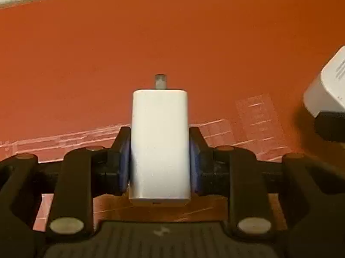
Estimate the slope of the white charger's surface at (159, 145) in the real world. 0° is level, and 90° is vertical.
3 deg
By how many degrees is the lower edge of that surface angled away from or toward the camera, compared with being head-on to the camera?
14 deg toward
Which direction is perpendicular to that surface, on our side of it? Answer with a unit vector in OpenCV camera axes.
x=0.02, y=-0.29, z=-0.96
